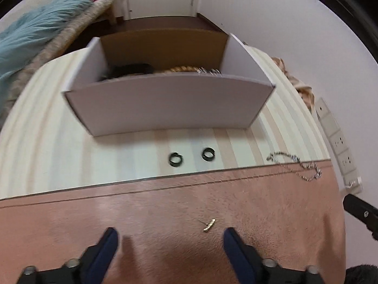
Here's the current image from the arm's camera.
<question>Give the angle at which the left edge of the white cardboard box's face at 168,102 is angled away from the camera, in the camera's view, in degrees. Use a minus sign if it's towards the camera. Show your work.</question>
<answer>Normal (right, down, forward): [0.13, 0.85, -0.51]
Result: -7</answer>
